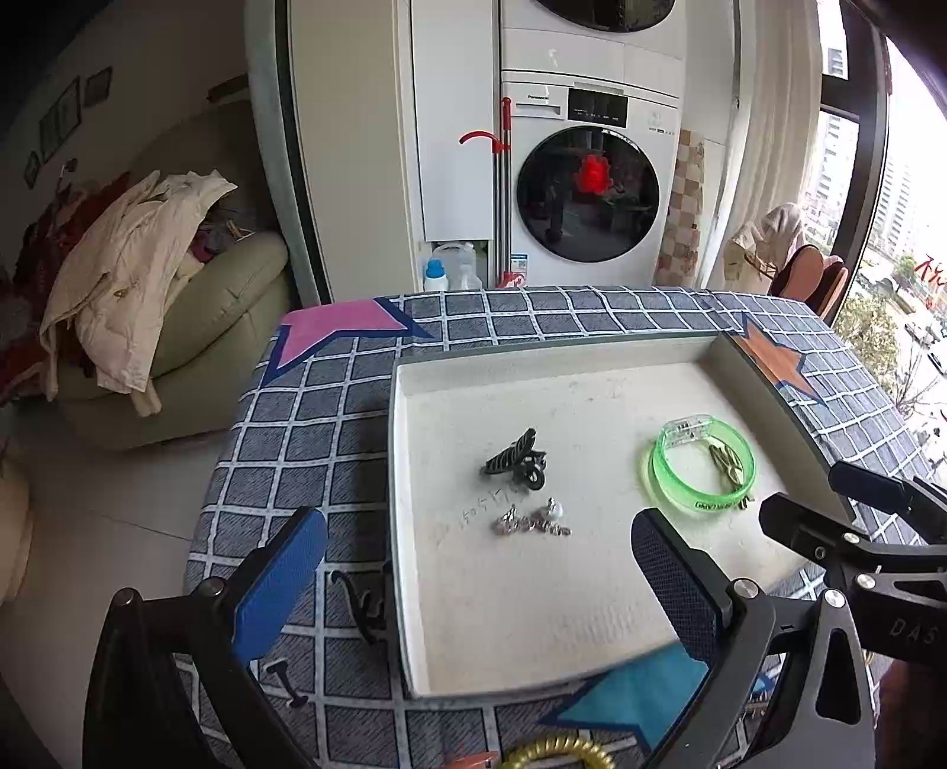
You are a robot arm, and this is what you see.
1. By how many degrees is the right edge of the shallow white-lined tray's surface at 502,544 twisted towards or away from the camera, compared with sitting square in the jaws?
2° towards.
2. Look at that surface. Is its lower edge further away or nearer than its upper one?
Nearer.
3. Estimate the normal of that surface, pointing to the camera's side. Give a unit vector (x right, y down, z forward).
(-0.03, -0.73, -0.68)
